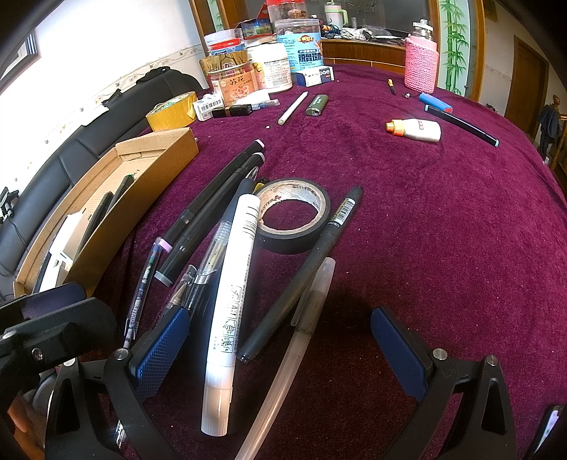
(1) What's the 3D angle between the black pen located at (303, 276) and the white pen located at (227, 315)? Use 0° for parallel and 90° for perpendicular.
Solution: 28°
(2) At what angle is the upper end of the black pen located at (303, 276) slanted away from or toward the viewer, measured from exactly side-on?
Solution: away by 24°
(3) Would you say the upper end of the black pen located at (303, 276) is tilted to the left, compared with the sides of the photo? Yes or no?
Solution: no
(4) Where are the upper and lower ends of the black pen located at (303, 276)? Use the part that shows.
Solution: (360, 187) and (242, 361)
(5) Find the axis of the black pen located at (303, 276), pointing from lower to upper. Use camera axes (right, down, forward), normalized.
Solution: (0.56, -0.71, 0.43)
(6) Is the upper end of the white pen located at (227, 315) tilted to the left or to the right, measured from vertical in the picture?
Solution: right
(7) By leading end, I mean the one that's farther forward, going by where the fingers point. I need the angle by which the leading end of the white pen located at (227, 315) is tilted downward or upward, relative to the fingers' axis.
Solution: up by 50°
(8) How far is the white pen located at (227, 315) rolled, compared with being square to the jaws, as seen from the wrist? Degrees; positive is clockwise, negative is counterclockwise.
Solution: 8
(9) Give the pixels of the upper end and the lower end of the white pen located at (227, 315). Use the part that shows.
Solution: (251, 194) and (213, 435)
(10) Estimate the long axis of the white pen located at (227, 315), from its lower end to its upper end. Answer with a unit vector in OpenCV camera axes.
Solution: (0.10, -0.87, 0.48)
